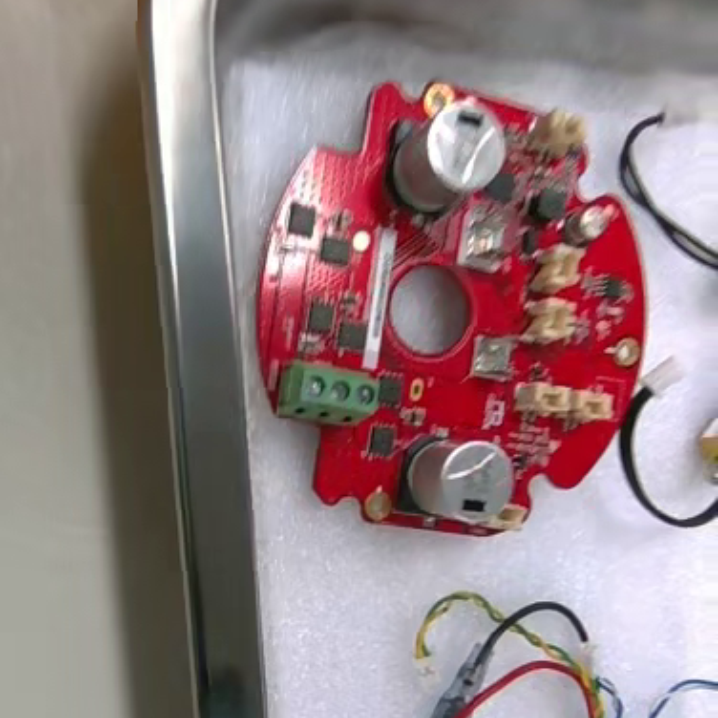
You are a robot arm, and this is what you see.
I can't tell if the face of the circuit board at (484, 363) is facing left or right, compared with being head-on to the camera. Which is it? Right
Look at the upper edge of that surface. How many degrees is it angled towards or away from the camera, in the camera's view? 1° away from the camera
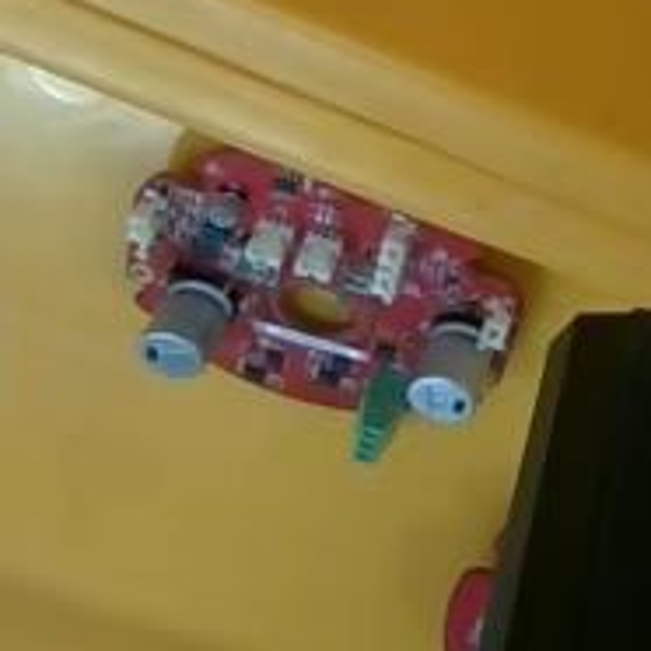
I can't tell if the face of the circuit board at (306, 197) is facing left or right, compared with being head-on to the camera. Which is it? Left
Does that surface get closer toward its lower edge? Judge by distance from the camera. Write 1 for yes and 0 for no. 0
